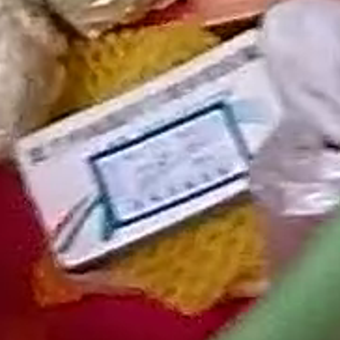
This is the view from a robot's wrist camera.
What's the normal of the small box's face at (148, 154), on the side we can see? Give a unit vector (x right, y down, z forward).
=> [-0.22, -0.22, -0.95]
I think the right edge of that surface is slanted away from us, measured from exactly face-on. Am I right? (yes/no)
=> no
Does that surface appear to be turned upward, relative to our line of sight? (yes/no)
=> yes
